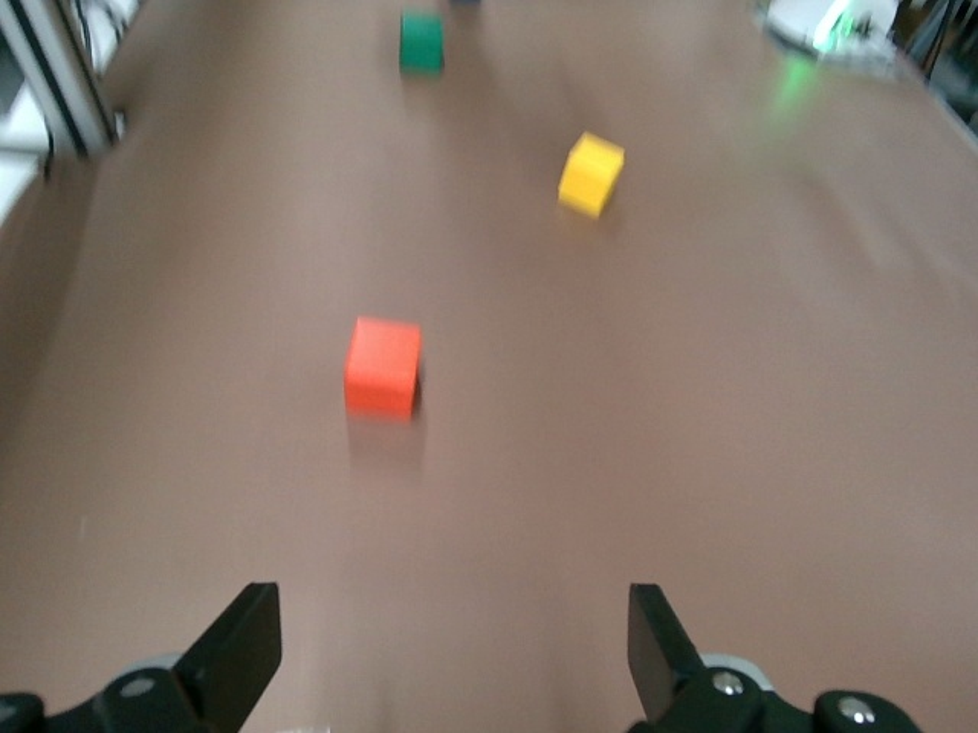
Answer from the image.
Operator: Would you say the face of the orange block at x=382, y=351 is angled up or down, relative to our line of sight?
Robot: Up
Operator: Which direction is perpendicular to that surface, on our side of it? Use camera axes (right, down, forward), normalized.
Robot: (0.17, -0.57, -0.80)
